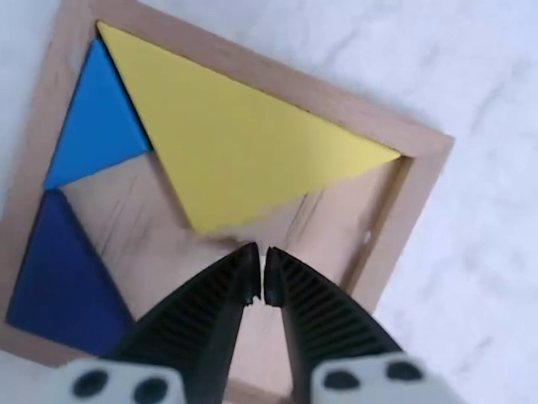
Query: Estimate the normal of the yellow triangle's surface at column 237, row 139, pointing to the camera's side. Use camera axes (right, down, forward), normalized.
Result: [-0.02, 0.15, -0.99]
